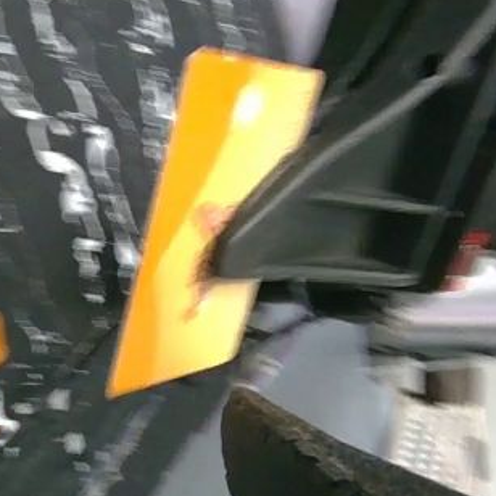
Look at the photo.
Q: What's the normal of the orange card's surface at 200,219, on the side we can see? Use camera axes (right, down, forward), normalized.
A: [0.77, 0.31, -0.56]
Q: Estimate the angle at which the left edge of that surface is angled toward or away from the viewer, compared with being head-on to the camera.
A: toward by 50 deg
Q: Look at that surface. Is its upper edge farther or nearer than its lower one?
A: nearer
